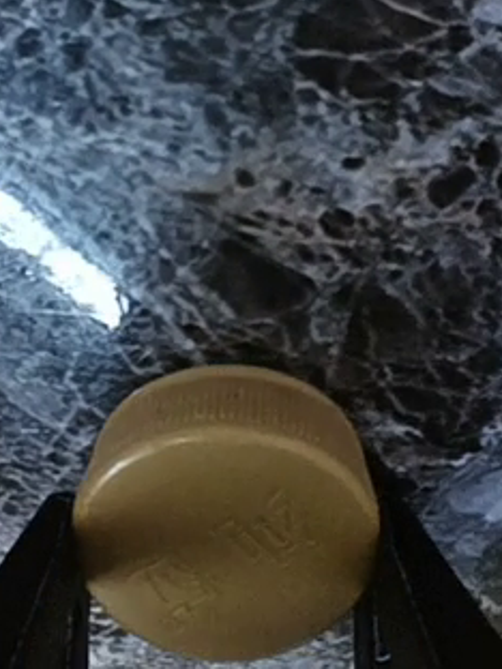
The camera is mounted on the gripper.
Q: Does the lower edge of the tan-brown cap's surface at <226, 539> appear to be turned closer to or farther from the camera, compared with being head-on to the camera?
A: Farther
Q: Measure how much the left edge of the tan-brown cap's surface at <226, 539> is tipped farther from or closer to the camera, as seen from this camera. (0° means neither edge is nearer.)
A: 4 degrees farther
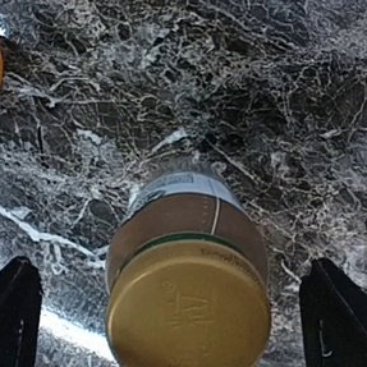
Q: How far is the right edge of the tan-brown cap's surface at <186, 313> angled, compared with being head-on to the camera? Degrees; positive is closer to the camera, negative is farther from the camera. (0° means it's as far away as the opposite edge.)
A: -2
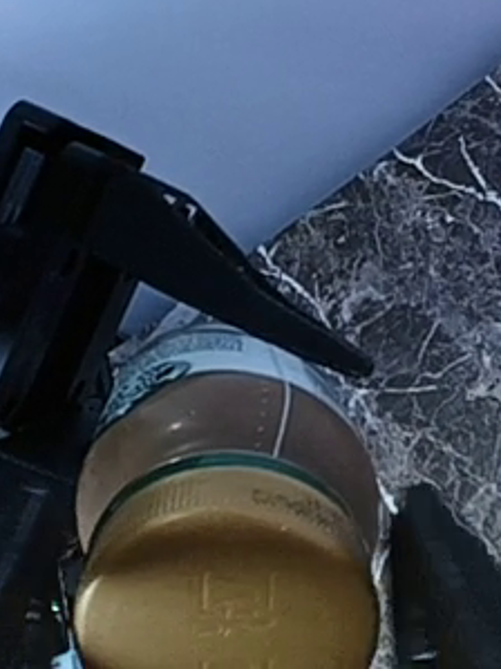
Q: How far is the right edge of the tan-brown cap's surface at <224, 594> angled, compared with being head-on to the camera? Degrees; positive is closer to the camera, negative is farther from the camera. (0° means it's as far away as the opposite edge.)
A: -1
